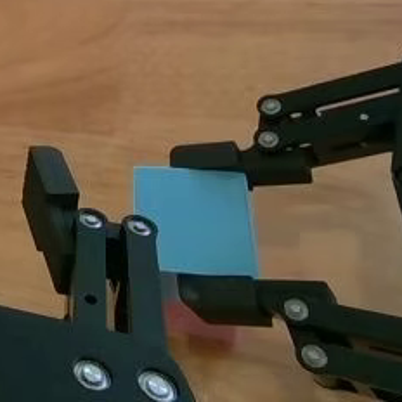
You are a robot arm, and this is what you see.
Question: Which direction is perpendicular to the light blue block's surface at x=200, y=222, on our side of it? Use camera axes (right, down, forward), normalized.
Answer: x=0.09, y=-0.38, z=-0.92

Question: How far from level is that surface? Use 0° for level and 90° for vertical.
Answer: 6 degrees

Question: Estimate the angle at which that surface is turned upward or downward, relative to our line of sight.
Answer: 21 degrees upward

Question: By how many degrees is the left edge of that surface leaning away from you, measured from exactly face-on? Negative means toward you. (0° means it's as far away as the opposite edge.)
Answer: -5

